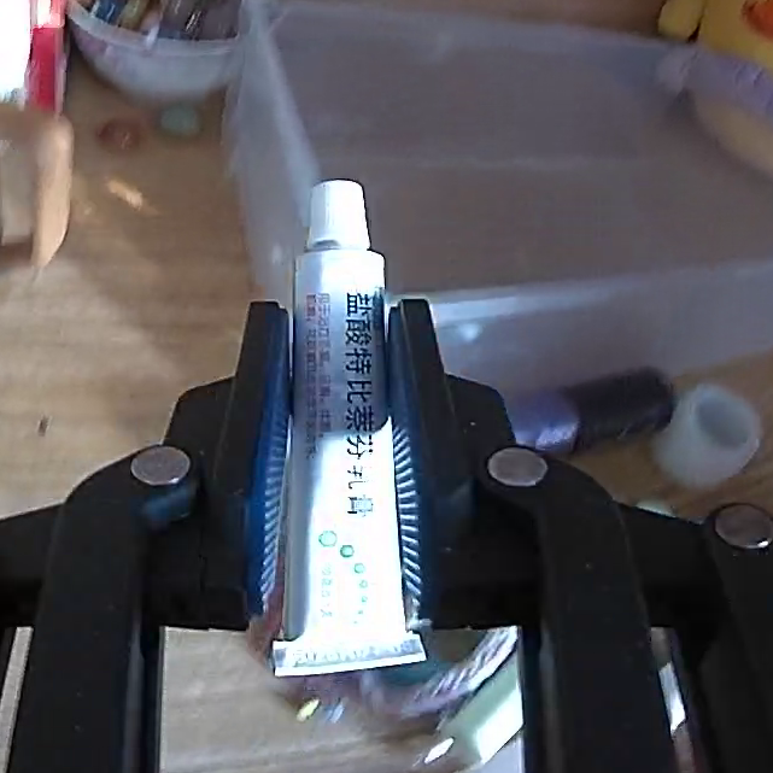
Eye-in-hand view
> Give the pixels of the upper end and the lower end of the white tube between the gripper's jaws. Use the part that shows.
(338, 180) and (346, 678)
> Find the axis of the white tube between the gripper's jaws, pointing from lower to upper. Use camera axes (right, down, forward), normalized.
(-0.04, -0.96, 0.29)
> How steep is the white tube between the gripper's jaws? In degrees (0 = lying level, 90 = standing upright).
16 degrees
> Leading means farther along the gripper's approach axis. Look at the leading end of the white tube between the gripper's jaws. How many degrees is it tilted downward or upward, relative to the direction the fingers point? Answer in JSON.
{"direction": "up", "degrees": 39}
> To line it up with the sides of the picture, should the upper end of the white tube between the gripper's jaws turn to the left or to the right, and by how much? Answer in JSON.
{"turn": "right", "degrees": 1}
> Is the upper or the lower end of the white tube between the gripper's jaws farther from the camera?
Upper
